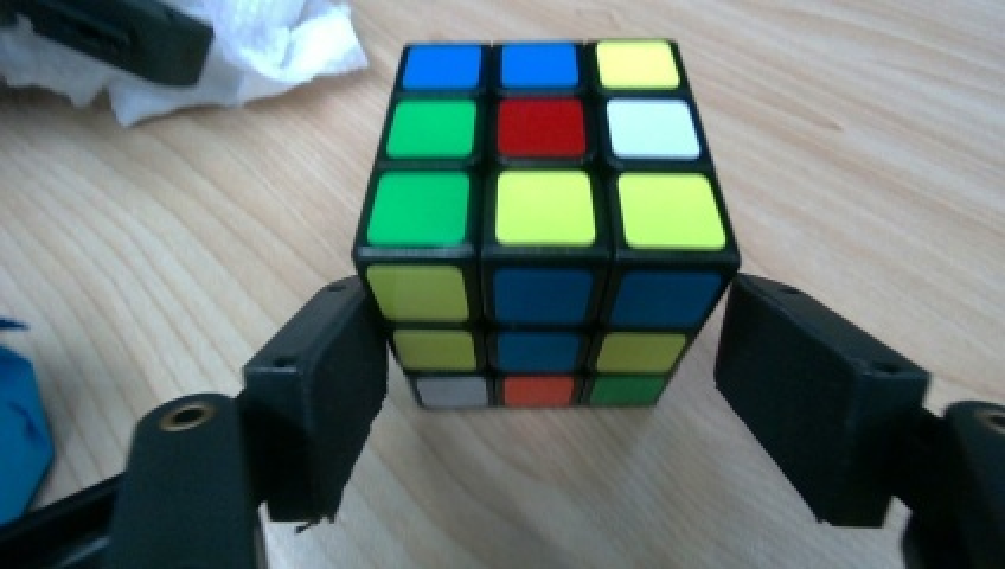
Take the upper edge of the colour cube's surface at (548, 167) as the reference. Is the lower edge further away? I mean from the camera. No.
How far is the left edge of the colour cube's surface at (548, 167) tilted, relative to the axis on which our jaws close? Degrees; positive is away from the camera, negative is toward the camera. 2
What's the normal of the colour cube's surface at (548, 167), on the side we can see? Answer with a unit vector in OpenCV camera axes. x=-0.03, y=-0.55, z=-0.84
